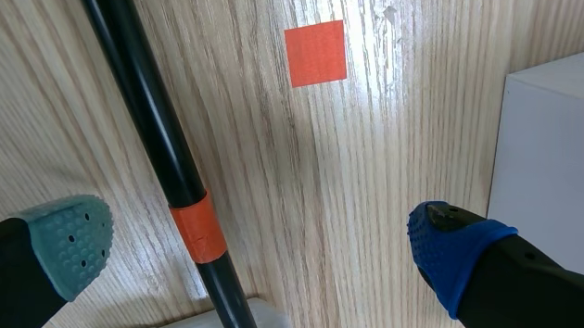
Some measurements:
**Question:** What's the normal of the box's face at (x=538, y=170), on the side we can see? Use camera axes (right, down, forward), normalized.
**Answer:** [-0.96, 0.26, -0.05]

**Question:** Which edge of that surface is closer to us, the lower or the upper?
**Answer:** Upper.

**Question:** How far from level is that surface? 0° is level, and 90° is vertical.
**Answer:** 85 degrees.

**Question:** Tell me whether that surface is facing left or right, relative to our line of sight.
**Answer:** Left.

